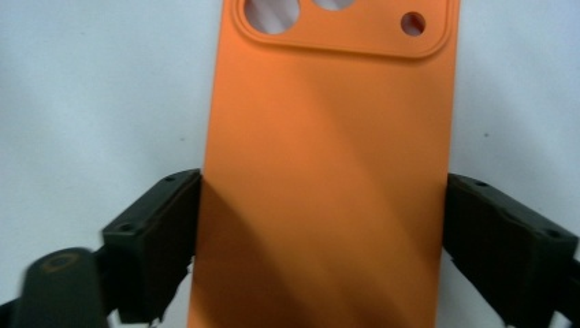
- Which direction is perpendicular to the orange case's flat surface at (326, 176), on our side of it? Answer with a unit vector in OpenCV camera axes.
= x=-0.02, y=-0.02, z=-1.00
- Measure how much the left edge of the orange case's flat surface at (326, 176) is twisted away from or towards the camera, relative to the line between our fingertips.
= 1° away from the camera
